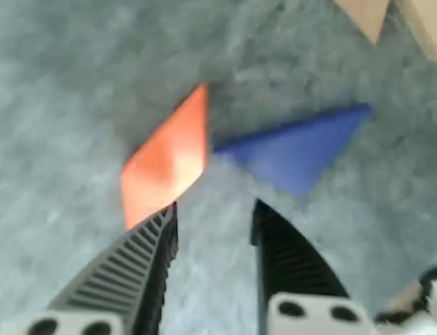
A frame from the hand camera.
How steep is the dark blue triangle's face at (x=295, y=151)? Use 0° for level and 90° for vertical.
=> 8 deg
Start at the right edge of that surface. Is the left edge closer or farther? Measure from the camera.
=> closer
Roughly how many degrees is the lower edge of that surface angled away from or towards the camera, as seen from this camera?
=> 34 deg away
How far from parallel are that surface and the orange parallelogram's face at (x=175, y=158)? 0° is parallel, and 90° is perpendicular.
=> 10 deg
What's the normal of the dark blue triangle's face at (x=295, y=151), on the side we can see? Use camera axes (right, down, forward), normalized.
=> x=0.10, y=0.58, z=-0.81
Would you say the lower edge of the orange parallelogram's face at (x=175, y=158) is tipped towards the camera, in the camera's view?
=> no
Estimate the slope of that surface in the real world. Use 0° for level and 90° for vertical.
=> 3 deg
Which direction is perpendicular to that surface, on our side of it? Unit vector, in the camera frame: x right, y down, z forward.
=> x=0.12, y=0.43, z=-0.90
